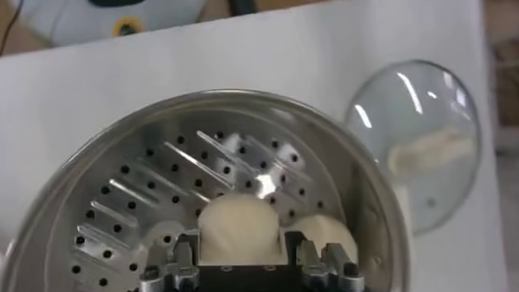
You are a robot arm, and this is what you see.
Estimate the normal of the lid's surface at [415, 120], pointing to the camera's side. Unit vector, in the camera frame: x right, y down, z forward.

(0.36, -0.01, -0.93)

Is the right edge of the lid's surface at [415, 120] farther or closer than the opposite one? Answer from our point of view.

Farther.

